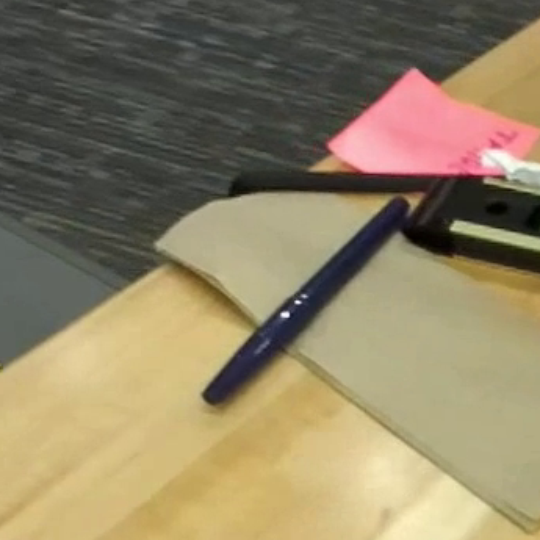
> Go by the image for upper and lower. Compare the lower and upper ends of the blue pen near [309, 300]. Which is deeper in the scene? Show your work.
Ends: lower [207, 403]; upper [407, 202]
Axis, upper to lower (right, down, forward): [-0.58, 0.59, -0.55]
Result: The upper end
